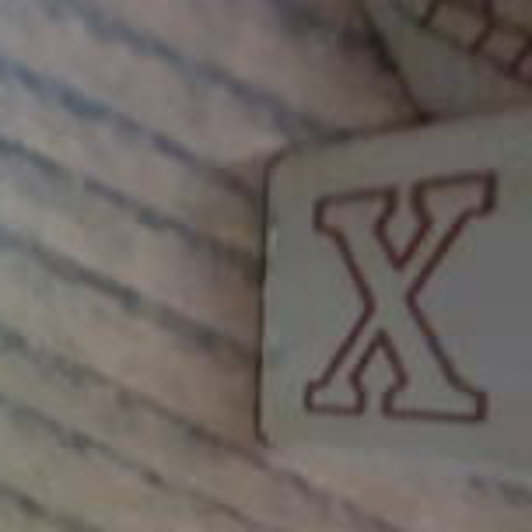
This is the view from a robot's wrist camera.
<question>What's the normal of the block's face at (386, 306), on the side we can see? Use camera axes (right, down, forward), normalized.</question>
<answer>x=-0.75, y=0.07, z=-0.66</answer>
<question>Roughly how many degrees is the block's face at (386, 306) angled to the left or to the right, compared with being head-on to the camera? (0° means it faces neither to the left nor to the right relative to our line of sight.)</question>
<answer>To the left by 45 deg.</answer>
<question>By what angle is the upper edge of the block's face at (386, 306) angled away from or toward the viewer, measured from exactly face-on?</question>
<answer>Toward the viewer by 6 deg.</answer>
